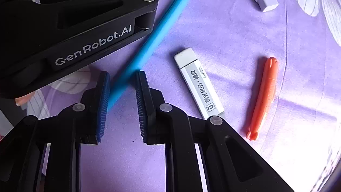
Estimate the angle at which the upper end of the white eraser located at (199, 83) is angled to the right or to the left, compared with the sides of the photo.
26° to the left

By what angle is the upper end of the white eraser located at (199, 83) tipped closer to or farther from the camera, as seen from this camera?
2° closer to the camera

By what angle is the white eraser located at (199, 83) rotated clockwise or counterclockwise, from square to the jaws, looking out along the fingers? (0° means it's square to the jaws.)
28° counterclockwise

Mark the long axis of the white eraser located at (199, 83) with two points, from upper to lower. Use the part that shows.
(182, 50) and (214, 117)

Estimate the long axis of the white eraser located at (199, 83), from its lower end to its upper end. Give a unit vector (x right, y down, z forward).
[-0.43, -0.90, -0.02]

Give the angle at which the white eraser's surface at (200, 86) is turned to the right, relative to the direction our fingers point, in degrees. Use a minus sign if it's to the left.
-19

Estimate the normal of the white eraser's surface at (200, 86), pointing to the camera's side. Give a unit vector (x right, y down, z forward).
[0.01, 0.01, -1.00]

